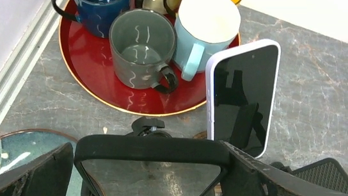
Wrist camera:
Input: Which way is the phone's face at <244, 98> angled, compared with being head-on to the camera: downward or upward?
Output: down
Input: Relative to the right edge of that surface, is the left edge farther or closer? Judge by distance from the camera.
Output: closer
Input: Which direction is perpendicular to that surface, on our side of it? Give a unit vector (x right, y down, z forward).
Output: (0.39, 0.46, -0.80)
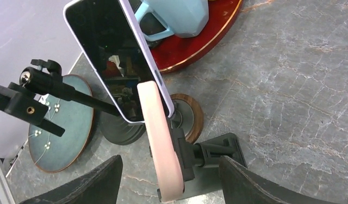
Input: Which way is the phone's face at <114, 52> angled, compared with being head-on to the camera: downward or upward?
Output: down
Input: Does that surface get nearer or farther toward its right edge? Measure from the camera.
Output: nearer
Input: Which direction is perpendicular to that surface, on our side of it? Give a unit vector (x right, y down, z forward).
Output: (-0.31, 0.54, -0.78)
